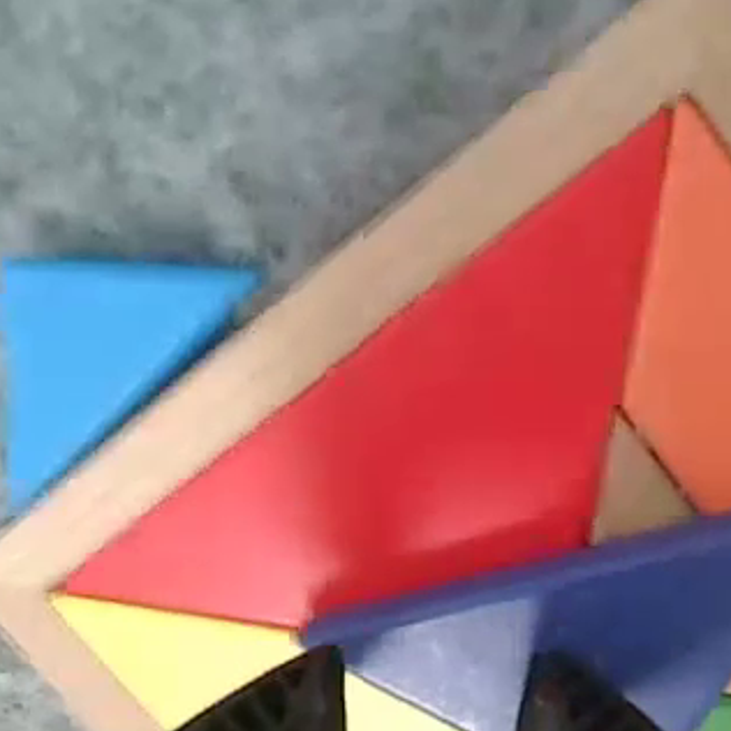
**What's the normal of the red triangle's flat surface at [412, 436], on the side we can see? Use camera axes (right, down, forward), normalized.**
(-0.17, 0.17, -0.97)

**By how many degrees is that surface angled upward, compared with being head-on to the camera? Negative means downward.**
-13

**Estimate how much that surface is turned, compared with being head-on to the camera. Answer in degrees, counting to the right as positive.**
-7

